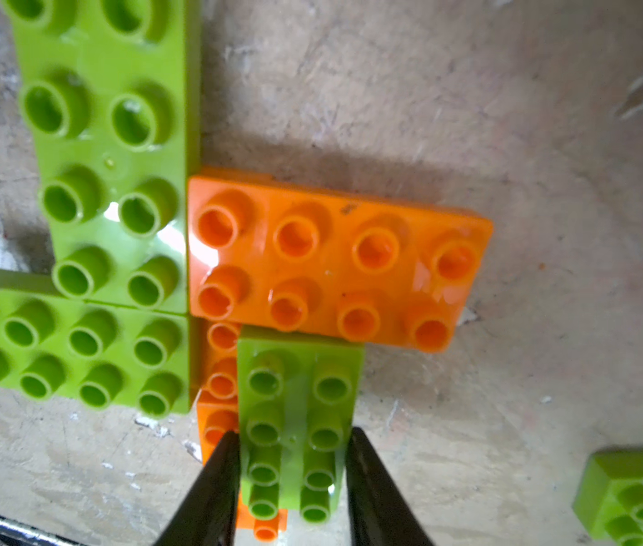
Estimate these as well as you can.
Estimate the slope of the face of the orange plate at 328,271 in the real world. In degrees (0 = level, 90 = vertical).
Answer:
2 degrees.
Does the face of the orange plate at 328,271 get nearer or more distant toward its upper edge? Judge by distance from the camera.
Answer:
Nearer.
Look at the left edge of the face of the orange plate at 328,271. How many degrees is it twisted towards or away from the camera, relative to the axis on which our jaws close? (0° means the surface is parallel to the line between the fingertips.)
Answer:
Away by 4 degrees.
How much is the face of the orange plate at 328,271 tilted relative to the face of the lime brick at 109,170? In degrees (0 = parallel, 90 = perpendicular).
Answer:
1 degree.
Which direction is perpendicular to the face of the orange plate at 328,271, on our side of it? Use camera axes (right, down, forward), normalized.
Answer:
x=0.01, y=0.40, z=-0.92
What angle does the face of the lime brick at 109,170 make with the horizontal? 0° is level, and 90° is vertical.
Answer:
1 degree.
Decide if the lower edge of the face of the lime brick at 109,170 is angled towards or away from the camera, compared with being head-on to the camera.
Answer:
Away.
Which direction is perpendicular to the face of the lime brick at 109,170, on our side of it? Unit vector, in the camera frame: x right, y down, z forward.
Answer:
x=0.04, y=0.40, z=-0.91
